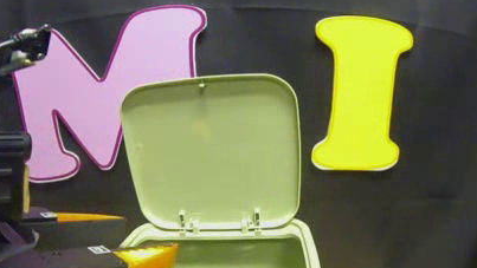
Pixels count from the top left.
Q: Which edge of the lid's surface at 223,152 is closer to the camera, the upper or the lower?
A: the upper edge
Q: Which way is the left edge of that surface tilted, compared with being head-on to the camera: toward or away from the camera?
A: away from the camera
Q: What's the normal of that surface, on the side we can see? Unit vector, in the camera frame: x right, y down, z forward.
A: [-0.10, 0.22, -0.97]
